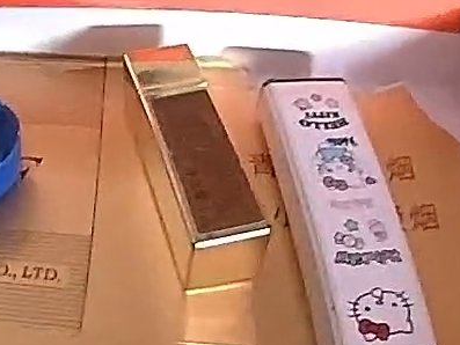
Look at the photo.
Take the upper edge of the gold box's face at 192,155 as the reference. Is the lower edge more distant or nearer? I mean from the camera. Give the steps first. Normal (right, down, forward): [0.11, -0.64, -0.76]
Result: nearer
